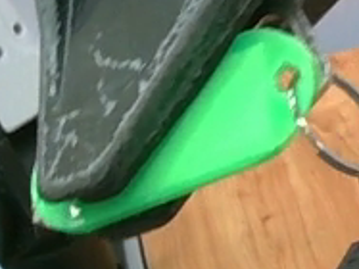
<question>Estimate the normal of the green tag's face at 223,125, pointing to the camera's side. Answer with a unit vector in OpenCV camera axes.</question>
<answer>(-0.53, -0.40, -0.75)</answer>
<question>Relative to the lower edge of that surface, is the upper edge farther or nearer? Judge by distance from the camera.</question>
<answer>farther</answer>
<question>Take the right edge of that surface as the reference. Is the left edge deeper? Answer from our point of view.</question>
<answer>yep</answer>
